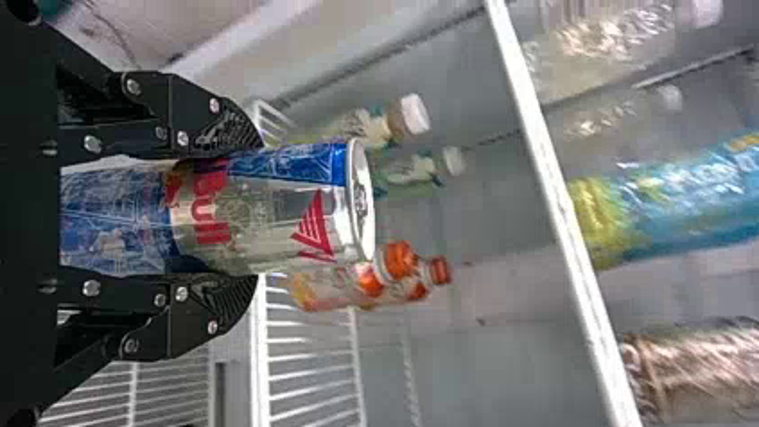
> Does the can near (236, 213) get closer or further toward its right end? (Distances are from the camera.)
closer
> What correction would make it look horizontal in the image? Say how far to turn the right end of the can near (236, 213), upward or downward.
turn it downward by 4 degrees
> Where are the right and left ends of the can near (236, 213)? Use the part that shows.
(373, 204) and (58, 225)
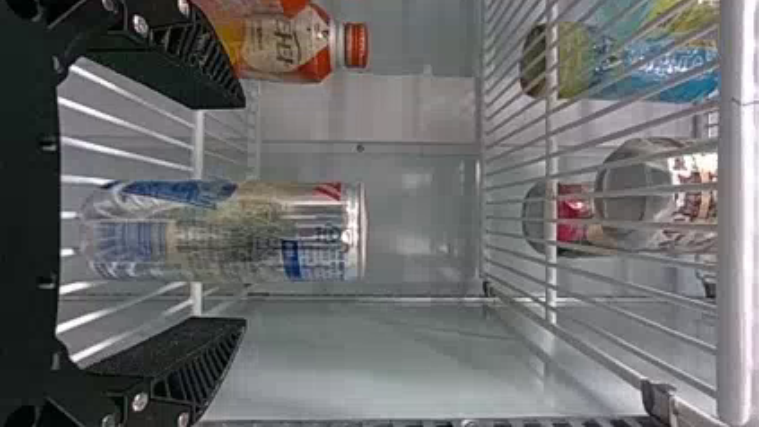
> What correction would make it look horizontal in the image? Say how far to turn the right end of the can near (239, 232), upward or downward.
turn it downward by 1 degree
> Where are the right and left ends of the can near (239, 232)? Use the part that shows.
(365, 231) and (81, 235)
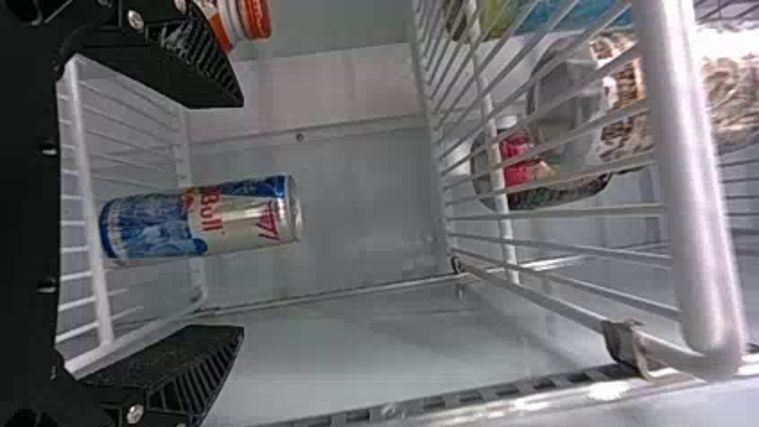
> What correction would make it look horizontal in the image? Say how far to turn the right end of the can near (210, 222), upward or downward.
turn it downward by 8 degrees
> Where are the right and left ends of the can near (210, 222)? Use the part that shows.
(300, 209) and (102, 237)
